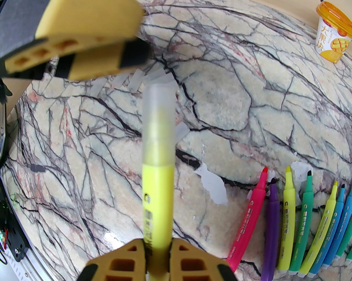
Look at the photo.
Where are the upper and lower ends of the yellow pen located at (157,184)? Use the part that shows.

(159,84) and (156,280)

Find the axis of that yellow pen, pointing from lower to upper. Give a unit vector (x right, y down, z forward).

[0.02, -1.00, -0.05]

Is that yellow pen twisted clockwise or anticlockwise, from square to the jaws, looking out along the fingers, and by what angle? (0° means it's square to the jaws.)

1° clockwise

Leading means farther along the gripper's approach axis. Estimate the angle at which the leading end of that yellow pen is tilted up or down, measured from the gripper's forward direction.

66° up

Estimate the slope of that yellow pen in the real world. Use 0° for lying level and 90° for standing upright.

24°

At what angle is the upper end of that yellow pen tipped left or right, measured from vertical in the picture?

1° right

